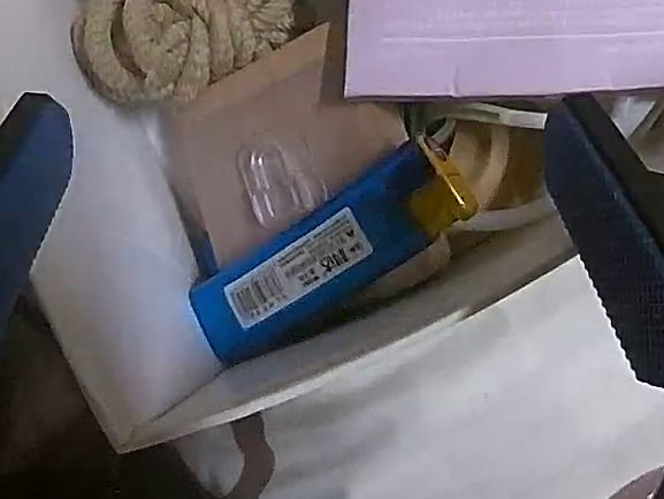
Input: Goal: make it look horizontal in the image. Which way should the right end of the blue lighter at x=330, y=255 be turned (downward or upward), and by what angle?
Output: turn it down by 36 degrees
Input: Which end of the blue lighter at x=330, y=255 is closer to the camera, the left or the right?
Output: right
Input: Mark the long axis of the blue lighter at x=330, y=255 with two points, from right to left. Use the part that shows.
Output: x=450, y=162 and x=205, y=340
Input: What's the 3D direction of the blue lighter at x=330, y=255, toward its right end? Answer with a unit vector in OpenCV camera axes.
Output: (0.71, -0.54, -0.44)
